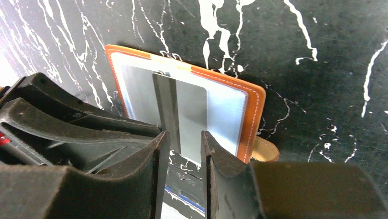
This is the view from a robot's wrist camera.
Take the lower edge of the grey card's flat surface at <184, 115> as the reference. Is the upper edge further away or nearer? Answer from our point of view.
Nearer
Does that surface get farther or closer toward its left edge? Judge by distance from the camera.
Farther
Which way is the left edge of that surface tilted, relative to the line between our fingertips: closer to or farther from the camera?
Farther
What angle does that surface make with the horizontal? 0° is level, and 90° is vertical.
2°
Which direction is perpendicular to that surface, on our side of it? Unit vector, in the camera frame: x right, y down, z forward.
[-0.54, 0.50, -0.68]
